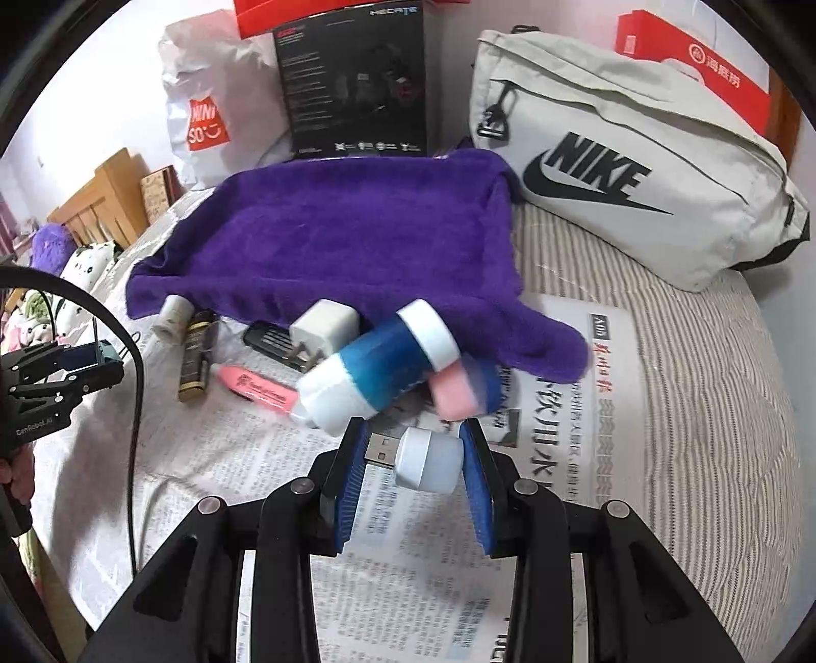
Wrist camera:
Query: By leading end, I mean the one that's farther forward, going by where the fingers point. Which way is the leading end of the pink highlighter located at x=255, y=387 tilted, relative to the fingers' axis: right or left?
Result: Left.
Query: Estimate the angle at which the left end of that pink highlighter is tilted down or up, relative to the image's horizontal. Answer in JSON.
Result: {"direction": "up", "degrees": 25}
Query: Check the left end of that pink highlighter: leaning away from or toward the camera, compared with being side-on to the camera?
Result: Away.
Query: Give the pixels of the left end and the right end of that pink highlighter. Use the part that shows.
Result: x=216, y=368 and x=294, y=405
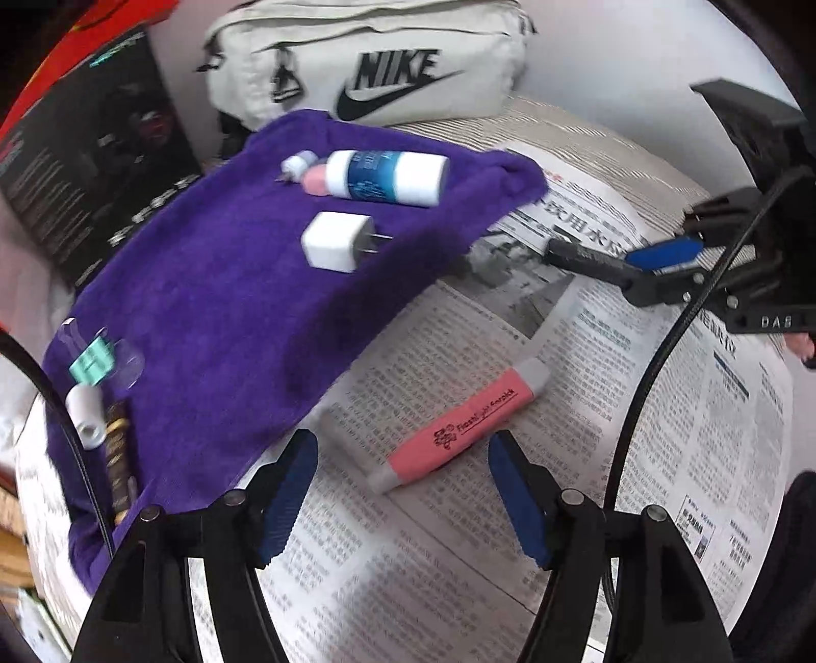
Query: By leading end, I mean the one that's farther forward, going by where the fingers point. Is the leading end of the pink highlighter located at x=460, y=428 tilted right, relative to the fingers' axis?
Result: Yes.
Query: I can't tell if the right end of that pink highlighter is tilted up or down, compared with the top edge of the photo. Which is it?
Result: Up.
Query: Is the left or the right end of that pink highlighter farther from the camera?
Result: The right end.
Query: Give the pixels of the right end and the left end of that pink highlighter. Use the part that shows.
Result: x=545, y=364 and x=371, y=487
